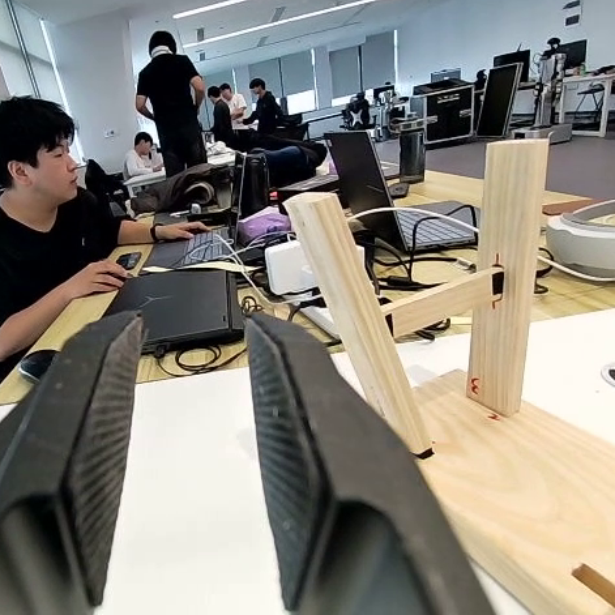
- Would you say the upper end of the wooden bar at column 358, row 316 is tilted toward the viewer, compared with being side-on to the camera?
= Yes.
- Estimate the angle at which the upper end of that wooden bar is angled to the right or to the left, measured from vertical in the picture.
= Left by 23 deg.
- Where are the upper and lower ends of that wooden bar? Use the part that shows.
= column 306, row 191 and column 416, row 456
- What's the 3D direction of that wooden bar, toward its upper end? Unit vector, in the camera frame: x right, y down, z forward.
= (-0.37, -0.86, -0.34)
